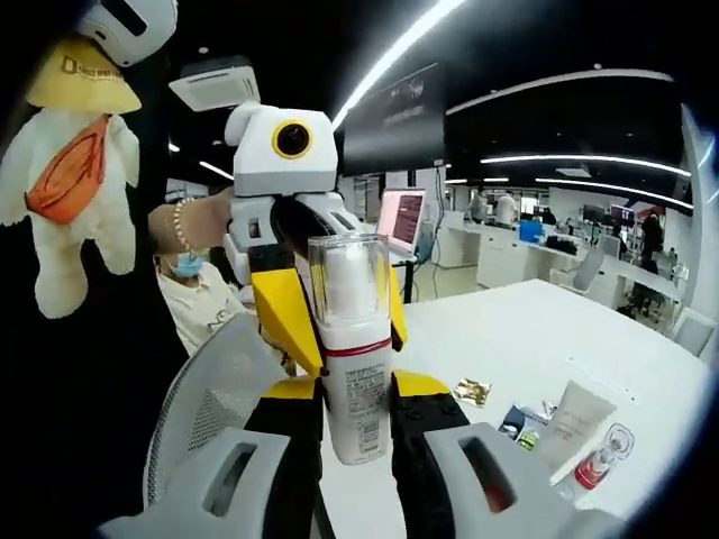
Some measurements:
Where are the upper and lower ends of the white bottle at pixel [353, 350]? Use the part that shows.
[346, 235] and [361, 463]
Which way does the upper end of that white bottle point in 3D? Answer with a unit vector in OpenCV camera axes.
[-0.05, -1.00, -0.07]
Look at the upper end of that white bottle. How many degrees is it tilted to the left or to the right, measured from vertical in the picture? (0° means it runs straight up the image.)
Left by 4°.
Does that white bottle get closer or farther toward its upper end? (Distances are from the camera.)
Closer.
